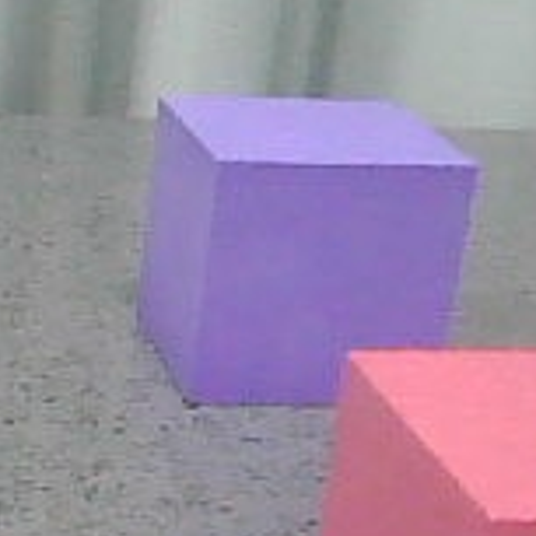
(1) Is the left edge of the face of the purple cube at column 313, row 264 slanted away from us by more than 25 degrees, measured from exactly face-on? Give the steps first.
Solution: Normal (right, down, forward): [0.24, 0.36, -0.90]
Result: No
